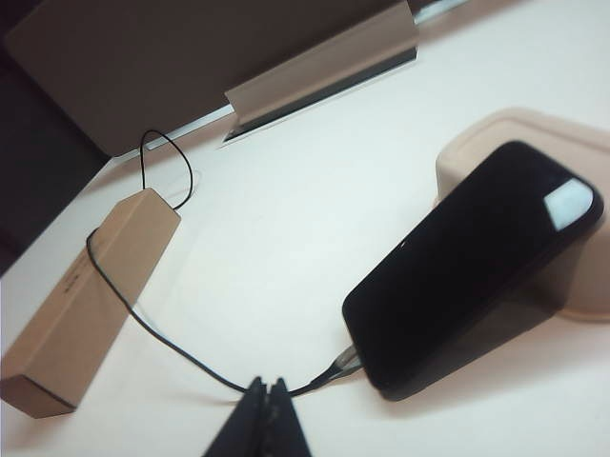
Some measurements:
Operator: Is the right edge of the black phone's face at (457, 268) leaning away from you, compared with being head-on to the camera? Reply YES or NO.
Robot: NO
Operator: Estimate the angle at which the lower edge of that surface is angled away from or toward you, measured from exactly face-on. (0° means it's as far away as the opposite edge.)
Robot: 25 degrees toward.
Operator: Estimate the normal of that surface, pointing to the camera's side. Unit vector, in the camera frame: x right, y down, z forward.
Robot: x=-0.70, y=-0.43, z=-0.56
